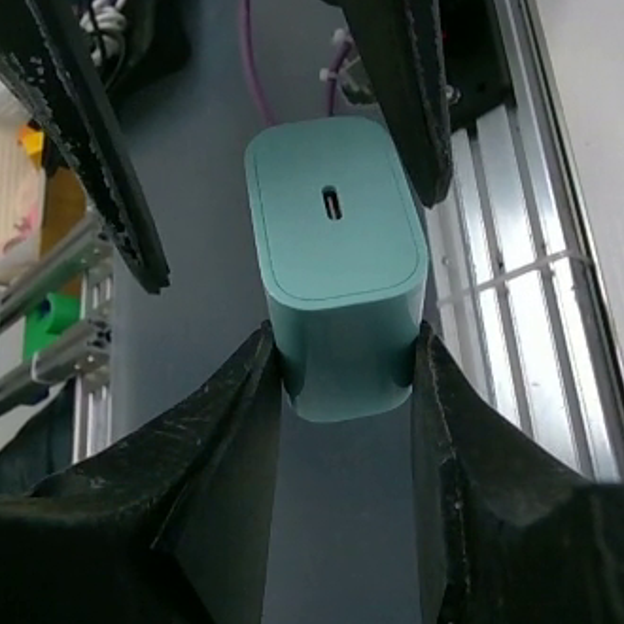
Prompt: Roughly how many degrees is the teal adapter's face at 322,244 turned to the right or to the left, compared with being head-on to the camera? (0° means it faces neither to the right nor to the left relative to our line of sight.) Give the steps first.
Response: Normal (right, down, forward): x=-0.09, y=-0.53, z=-0.85
Result: 5° left

